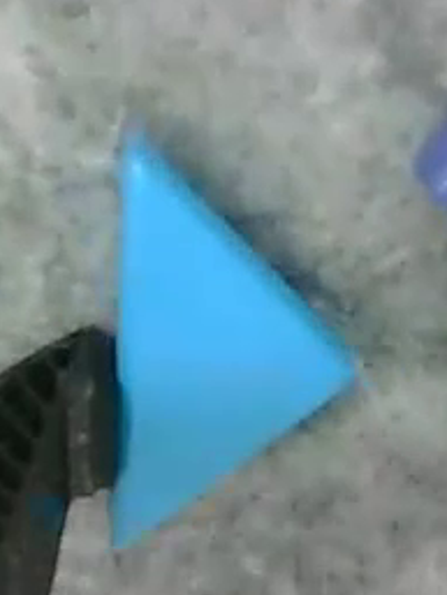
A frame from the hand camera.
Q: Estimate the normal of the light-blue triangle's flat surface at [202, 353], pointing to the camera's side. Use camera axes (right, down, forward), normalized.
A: [0.01, 0.55, -0.84]
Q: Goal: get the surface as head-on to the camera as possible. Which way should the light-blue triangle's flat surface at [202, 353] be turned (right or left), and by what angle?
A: turn it 1° right
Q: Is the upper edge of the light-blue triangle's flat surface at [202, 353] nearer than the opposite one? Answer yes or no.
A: yes
